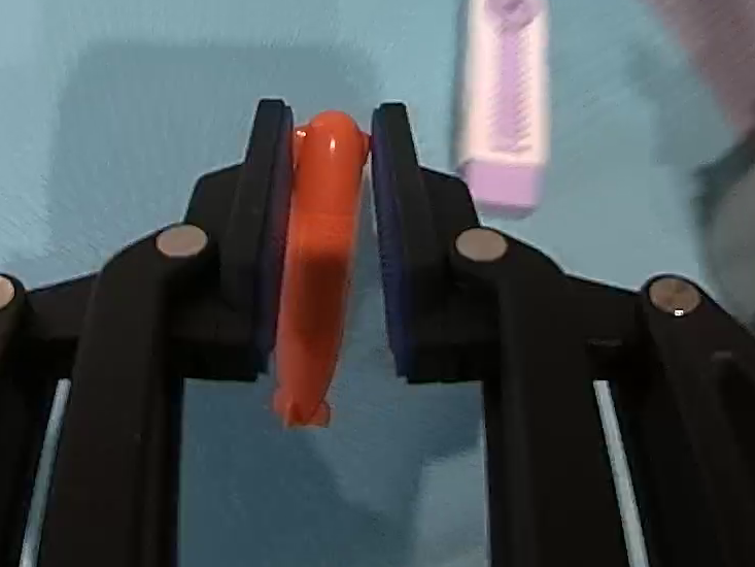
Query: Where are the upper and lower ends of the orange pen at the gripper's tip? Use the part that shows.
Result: (336,111) and (302,426)
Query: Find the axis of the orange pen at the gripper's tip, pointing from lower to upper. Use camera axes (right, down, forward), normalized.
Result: [0.10, -0.98, -0.19]
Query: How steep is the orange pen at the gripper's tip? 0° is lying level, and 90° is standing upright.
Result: 23 deg.
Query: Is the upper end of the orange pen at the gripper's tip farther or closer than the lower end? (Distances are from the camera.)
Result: Closer.
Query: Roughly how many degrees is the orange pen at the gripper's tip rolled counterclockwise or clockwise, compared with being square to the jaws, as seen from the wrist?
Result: Clockwise by 7 deg.
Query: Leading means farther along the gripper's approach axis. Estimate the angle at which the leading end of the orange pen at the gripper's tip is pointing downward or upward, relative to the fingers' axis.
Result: Upward by 57 deg.
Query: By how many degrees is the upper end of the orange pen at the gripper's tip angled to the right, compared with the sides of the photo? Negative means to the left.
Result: 6
